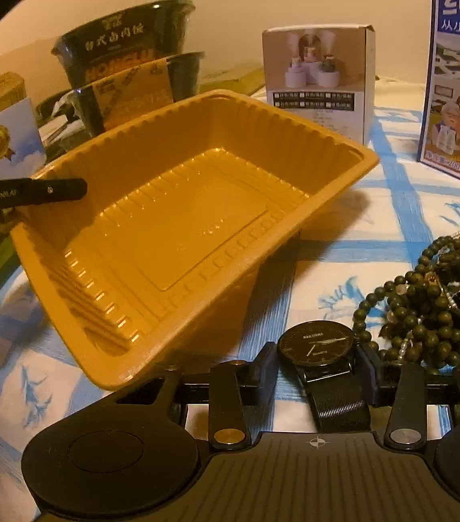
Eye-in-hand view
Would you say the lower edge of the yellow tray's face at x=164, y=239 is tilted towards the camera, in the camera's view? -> Yes.
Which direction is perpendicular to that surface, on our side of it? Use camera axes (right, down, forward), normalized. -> x=-0.01, y=-0.65, z=-0.76
